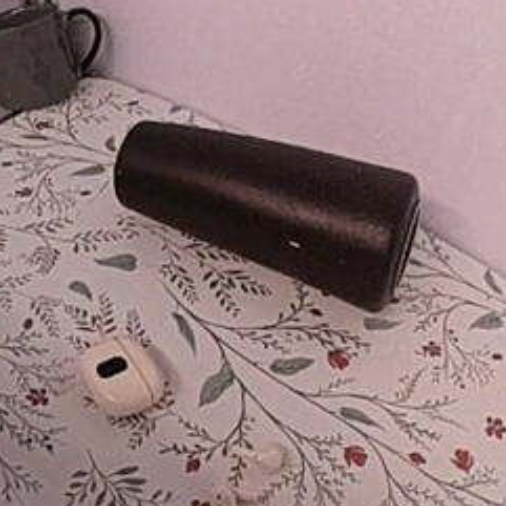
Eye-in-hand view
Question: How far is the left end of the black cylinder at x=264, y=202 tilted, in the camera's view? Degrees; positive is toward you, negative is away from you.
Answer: -21

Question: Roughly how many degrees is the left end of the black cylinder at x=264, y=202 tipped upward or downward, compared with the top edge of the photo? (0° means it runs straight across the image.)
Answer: 19° up

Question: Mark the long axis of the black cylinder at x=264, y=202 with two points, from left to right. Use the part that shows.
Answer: x=118, y=156 and x=408, y=257

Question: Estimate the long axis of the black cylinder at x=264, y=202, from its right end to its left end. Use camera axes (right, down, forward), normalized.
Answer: x=-0.88, y=-0.32, z=0.34

